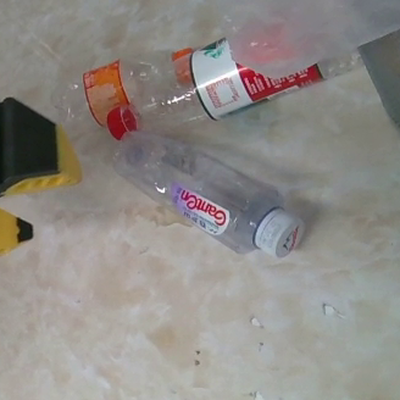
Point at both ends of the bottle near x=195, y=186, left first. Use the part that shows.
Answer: x=100, y=128 and x=295, y=247
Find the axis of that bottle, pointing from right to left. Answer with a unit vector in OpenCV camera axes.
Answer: (-0.64, -0.42, 0.64)
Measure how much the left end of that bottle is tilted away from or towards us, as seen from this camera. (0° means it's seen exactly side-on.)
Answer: away from us by 44°
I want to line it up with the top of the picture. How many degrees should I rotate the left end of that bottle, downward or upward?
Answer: turn it downward by 31°
